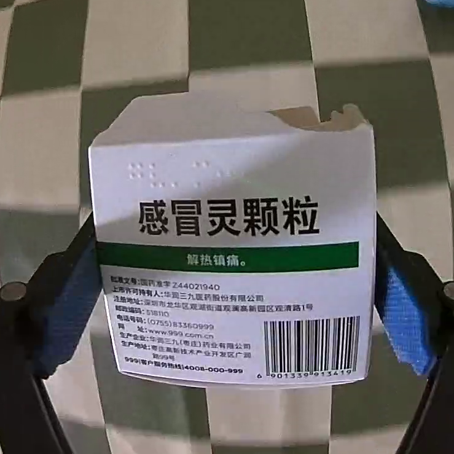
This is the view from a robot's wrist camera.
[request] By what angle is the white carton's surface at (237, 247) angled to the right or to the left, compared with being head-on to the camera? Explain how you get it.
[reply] Normal (right, down, forward): x=-0.15, y=0.23, z=-0.96
Result: 7 deg left.
